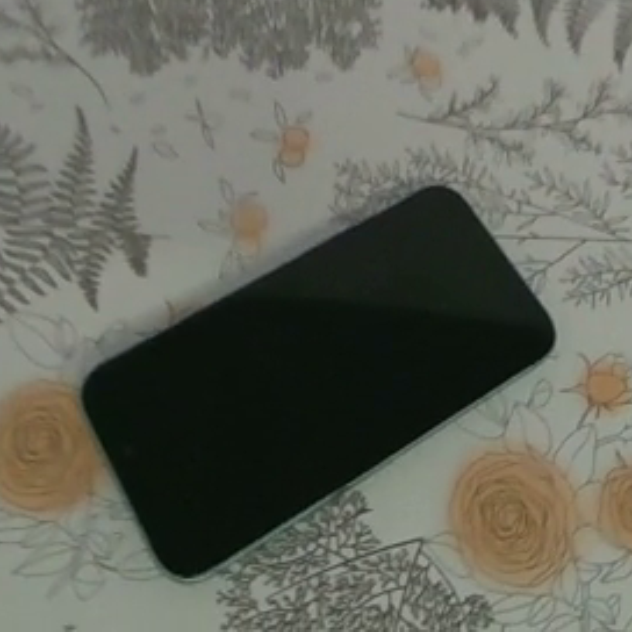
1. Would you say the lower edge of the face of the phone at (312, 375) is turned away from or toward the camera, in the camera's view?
toward
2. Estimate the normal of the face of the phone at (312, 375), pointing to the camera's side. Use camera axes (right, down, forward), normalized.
(0.10, -0.30, -0.95)
